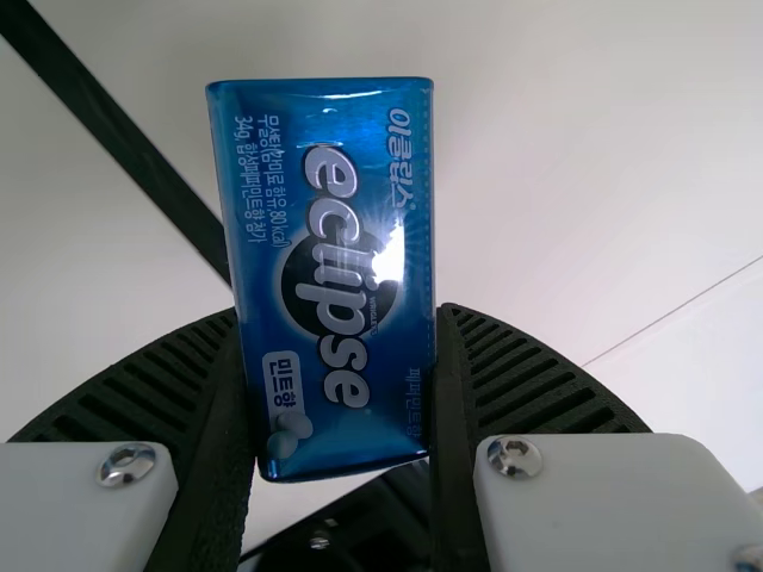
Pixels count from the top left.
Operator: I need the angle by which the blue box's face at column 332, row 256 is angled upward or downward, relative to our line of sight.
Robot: 11 degrees down
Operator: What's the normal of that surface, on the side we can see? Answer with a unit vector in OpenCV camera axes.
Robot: [0.15, 0.26, -0.96]
